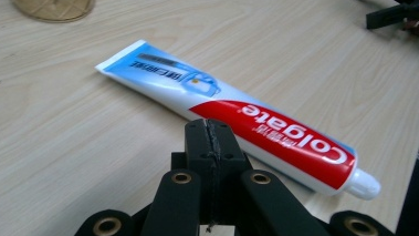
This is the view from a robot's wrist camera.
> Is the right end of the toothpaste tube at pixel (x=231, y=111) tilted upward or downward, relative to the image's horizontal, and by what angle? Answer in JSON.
{"direction": "down", "degrees": 28}
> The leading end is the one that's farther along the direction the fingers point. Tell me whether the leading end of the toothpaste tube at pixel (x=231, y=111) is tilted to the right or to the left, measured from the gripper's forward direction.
Left.
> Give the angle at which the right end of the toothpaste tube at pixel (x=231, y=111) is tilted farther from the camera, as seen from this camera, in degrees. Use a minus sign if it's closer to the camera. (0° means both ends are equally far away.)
-6
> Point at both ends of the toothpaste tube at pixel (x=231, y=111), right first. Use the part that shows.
(x=379, y=191) and (x=106, y=45)
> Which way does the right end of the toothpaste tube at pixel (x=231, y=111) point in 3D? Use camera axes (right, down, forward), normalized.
(0.87, 0.48, -0.14)
